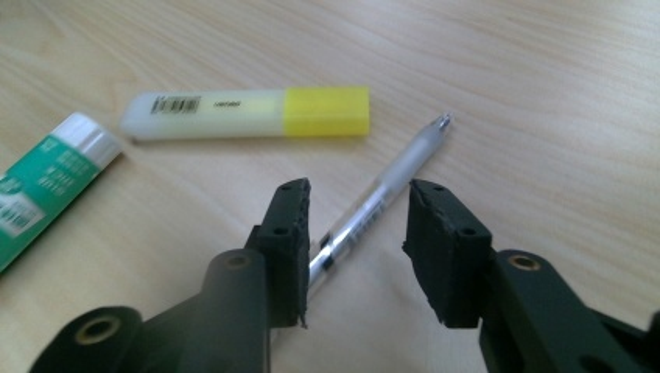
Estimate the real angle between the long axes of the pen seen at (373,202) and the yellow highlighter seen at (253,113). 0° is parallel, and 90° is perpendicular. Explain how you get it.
Ends: lower (298,288); upper (450,114)
Axis, upper to lower (right, down, forward): (-0.65, 0.67, -0.37)
Other ends: right (369,110); left (119,117)
Other axis, left to right: (1.00, -0.01, -0.07)
Result: 51 deg
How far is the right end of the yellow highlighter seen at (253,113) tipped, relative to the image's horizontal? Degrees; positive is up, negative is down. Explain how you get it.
Ends: right (369,110); left (119,117)
Result: 2
